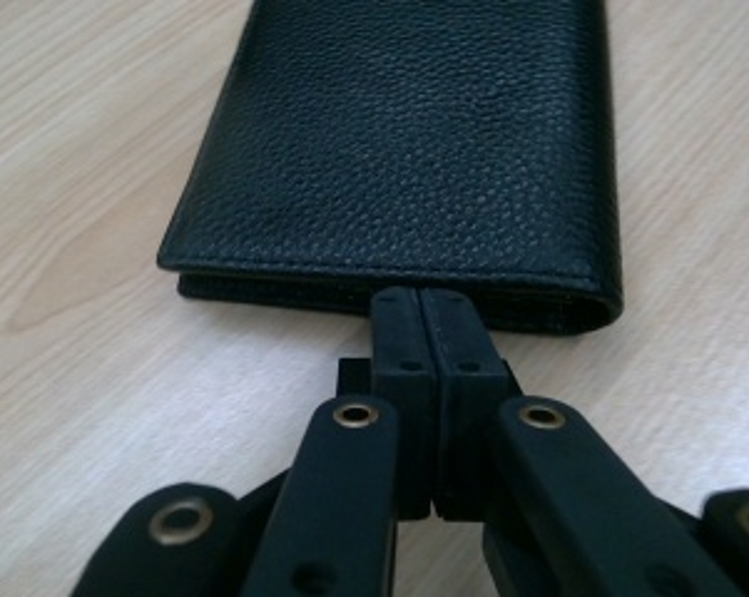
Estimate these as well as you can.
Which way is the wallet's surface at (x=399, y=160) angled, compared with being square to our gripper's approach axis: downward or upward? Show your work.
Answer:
Normal (right, down, forward): (-0.13, -0.44, -0.89)
Fingers: (-0.02, -0.30, 0.95)
Result: Up
